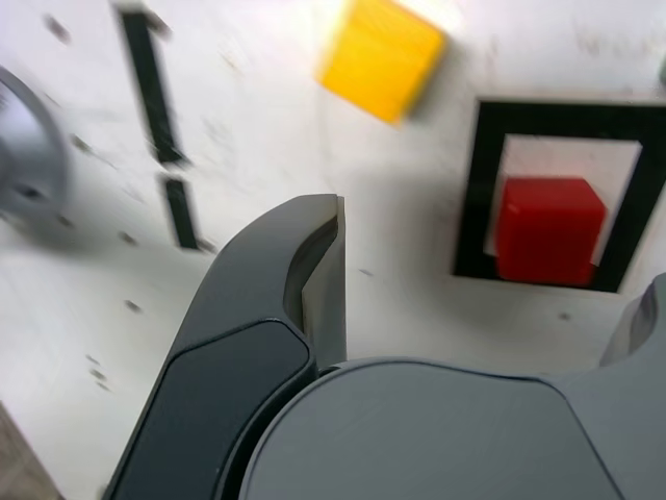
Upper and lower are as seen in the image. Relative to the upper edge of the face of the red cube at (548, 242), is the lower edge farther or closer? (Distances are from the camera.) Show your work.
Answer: Normal (right, down, forward): [-0.24, 0.52, -0.82]
Result: farther
